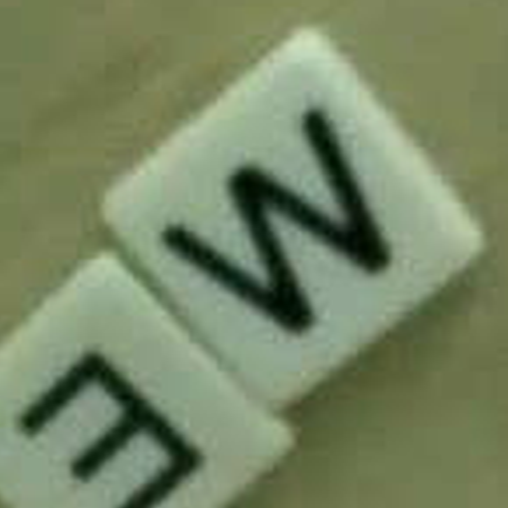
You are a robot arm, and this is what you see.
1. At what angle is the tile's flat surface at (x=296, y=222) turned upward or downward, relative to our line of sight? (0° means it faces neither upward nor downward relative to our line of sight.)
down by 15°
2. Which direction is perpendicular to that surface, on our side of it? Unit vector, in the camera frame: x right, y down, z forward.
x=-0.09, y=0.28, z=-0.96
